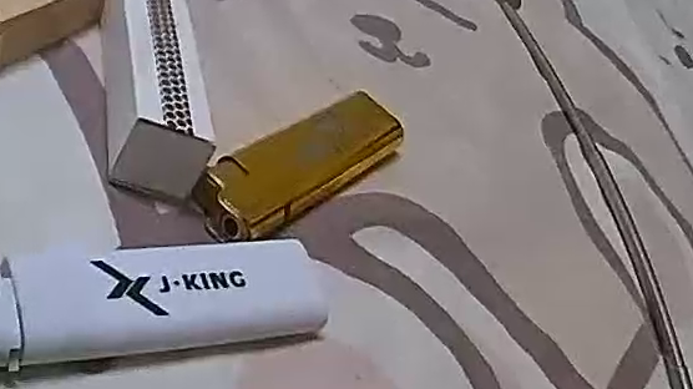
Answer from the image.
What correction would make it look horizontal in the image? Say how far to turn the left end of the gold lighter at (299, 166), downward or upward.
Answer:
turn it 30° upward
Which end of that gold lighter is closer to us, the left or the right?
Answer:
the left end
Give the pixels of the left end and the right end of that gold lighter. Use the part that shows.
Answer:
(203, 221) and (393, 110)
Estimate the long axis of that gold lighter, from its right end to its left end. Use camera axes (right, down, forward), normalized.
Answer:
x=-0.52, y=0.32, z=-0.79
